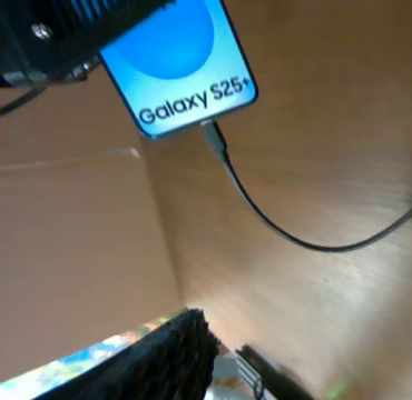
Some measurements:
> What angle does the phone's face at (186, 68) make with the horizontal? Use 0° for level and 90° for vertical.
55°
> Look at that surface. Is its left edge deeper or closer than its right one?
Deeper
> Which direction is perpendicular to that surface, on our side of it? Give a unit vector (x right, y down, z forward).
(-0.20, 0.29, -0.94)
